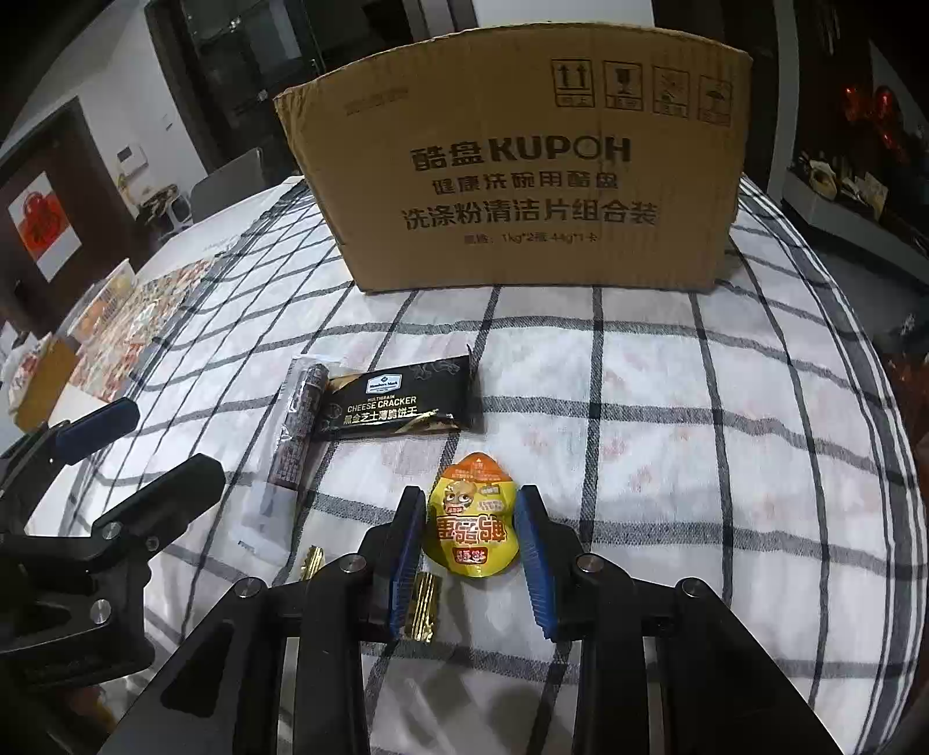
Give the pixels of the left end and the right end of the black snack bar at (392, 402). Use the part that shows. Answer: (310, 416) and (475, 388)
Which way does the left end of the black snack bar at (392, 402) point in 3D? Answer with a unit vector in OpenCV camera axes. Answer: [-0.96, 0.17, 0.21]
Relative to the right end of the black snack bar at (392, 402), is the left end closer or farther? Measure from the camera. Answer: farther
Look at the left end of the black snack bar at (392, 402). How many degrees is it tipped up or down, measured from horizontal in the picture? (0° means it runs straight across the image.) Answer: 10° down
